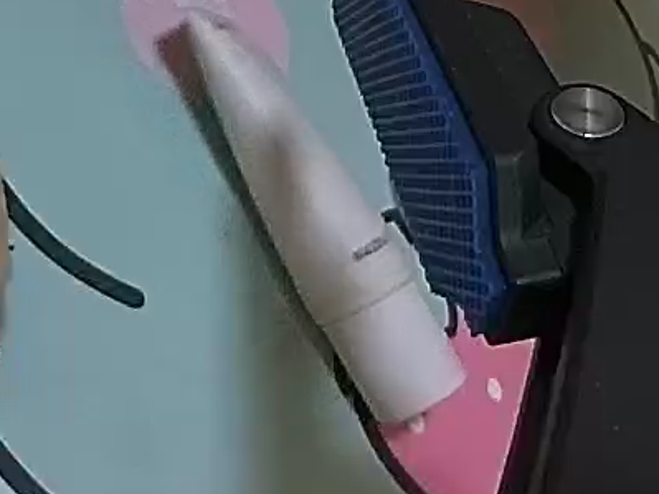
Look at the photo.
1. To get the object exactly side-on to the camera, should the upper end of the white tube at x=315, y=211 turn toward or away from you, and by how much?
Turn it toward me by 3°.
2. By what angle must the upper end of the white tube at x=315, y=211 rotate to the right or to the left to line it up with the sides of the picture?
Turn it right by 30°.
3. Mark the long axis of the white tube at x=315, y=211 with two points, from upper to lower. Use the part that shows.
x=199, y=9 and x=431, y=408
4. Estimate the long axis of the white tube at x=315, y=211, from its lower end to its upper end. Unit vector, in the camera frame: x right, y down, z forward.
[-0.49, -0.87, 0.01]
